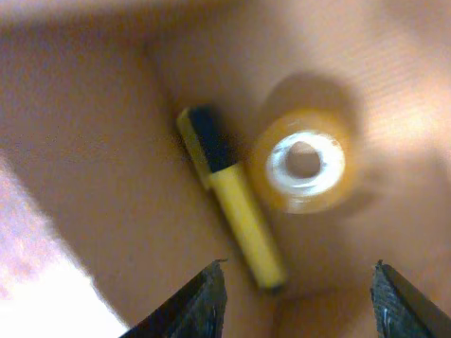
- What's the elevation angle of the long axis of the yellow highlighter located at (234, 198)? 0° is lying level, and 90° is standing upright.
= 1 degree
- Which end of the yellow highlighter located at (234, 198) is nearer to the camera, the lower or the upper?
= the upper end
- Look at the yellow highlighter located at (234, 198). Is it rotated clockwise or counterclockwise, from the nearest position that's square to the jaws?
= counterclockwise
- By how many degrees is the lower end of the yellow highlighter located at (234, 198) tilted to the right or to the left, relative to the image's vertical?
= to the right by 27 degrees
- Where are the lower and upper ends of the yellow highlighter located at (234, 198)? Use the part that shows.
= (280, 287) and (188, 108)
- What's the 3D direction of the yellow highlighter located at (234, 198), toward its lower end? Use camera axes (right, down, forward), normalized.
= x=0.43, y=0.88, z=0.17
